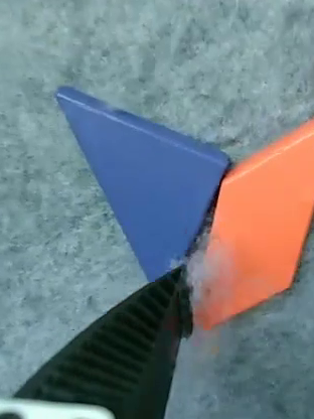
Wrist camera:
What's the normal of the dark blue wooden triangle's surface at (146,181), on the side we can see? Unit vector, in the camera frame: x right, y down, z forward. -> [-0.20, 0.34, -0.92]
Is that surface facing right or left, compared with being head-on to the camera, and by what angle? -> left by 14°
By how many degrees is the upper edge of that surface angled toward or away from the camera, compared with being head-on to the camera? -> toward the camera by 17°
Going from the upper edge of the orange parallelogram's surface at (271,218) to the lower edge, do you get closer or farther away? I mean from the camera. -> farther away
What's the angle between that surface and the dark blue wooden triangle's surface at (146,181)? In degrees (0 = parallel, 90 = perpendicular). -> 2°
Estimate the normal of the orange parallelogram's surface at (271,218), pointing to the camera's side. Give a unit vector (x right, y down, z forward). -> [-0.18, 0.35, -0.92]
